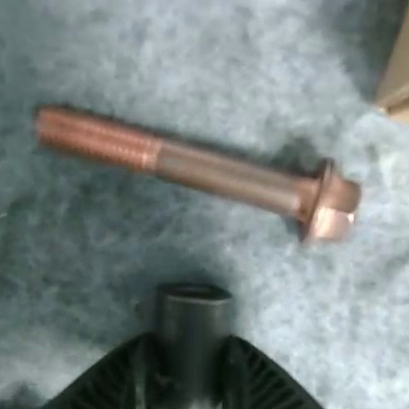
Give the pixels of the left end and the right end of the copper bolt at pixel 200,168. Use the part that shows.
35,118 and 355,214
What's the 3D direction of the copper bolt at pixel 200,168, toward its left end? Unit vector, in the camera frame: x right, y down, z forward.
x=-0.96, y=-0.28, z=0.07
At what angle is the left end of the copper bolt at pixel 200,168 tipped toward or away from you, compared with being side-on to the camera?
away from me by 7°
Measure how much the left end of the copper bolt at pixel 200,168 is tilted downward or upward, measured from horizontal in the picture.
upward by 17°
